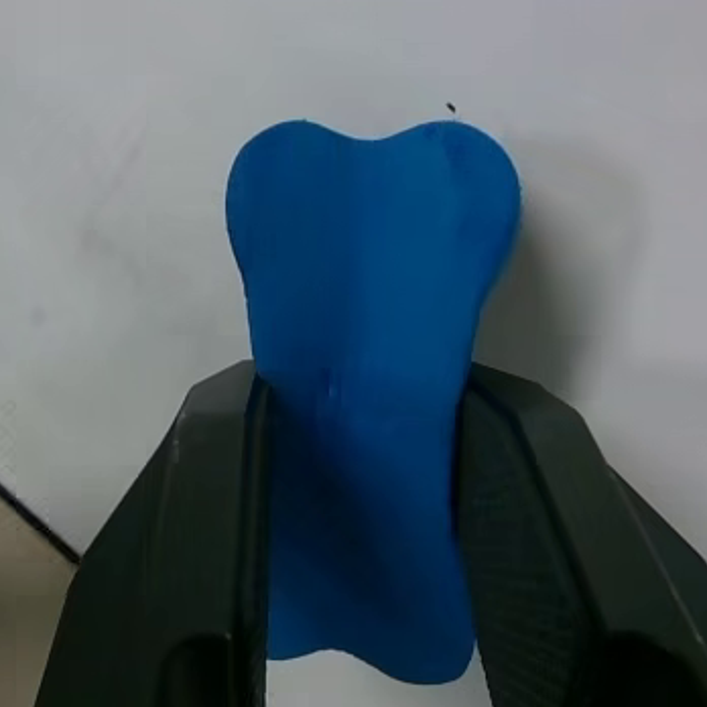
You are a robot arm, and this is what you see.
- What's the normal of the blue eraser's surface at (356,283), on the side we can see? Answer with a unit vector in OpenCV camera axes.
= [-0.15, 0.07, -0.99]
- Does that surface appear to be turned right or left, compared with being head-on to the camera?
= left
